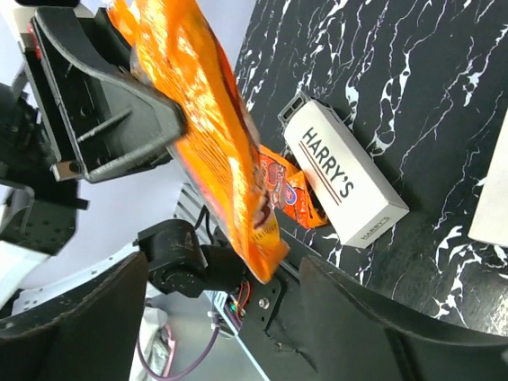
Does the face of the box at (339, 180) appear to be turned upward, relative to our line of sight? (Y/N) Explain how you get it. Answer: Normal (right, down, forward): x=-0.78, y=-0.19, z=-0.59
Result: Y
